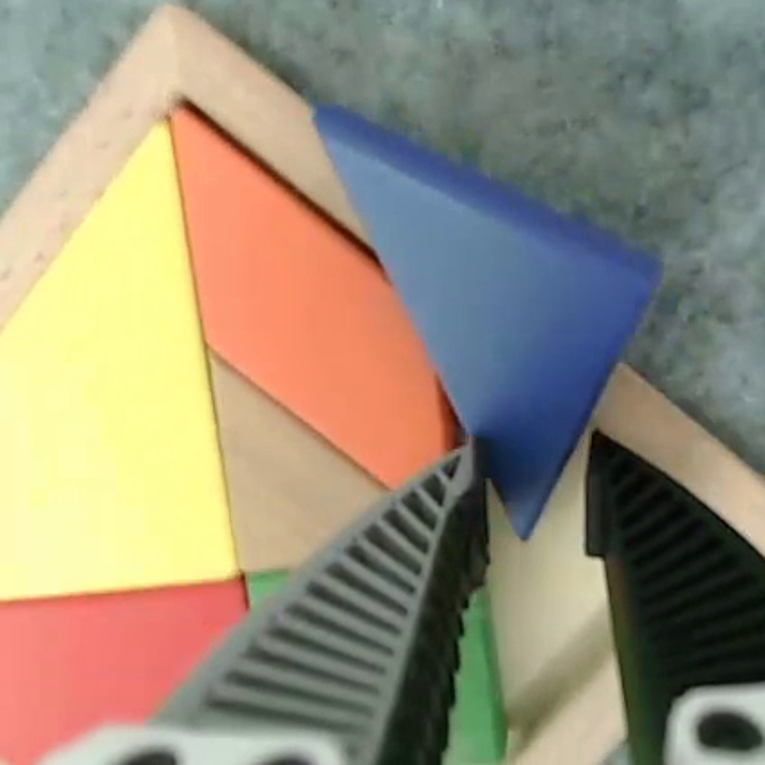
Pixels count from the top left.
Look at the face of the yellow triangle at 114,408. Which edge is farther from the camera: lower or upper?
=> The lower edge.
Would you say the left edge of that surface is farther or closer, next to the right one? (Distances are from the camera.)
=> Farther.
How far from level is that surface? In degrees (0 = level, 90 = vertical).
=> 2 deg.
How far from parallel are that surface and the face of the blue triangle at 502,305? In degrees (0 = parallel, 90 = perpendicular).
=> 15 deg.
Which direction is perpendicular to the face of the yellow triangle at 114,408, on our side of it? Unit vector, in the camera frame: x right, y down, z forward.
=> x=-0.28, y=0.19, z=-0.94
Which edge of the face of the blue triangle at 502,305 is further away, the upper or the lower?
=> The lower edge.
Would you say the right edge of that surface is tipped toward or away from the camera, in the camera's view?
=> Toward the camera.
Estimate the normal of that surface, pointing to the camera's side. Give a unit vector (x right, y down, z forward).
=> x=-0.50, y=0.28, z=-0.82
